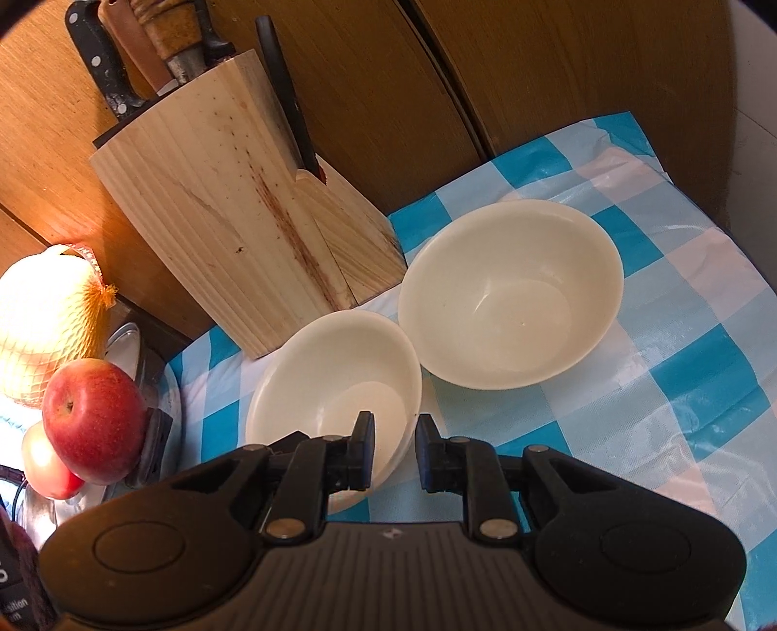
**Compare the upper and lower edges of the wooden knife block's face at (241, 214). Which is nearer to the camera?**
the upper edge

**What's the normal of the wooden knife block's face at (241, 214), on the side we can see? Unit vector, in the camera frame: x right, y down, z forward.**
x=0.17, y=0.72, z=-0.67

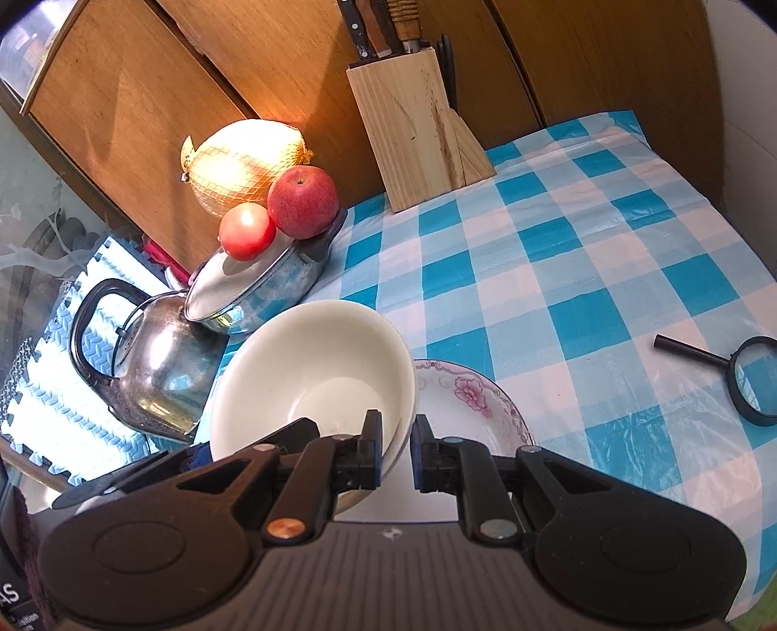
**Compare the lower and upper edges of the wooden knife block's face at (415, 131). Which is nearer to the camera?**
the upper edge

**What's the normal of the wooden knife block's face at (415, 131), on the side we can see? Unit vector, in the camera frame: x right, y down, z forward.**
x=-0.05, y=0.72, z=-0.69

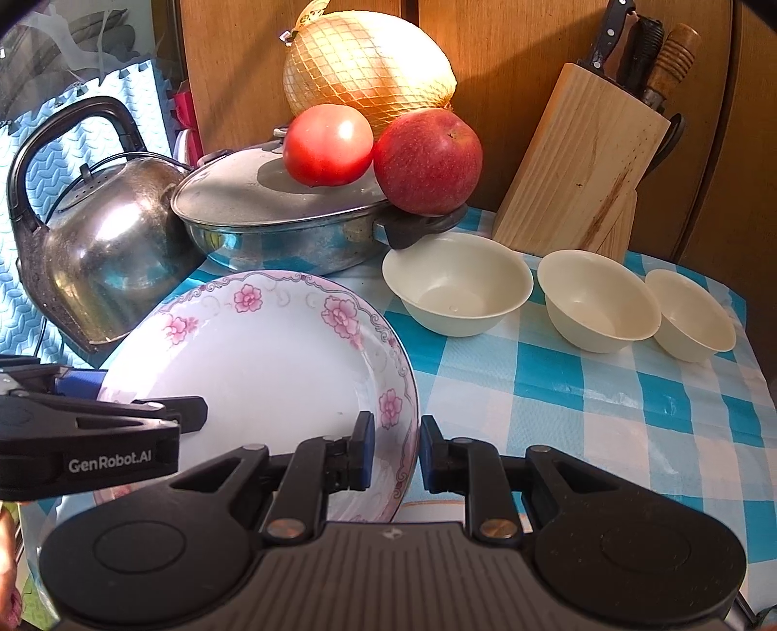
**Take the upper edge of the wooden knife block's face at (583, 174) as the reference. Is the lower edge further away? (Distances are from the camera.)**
yes

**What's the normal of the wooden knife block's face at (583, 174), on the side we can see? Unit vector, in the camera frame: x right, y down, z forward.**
x=-0.33, y=0.63, z=-0.71

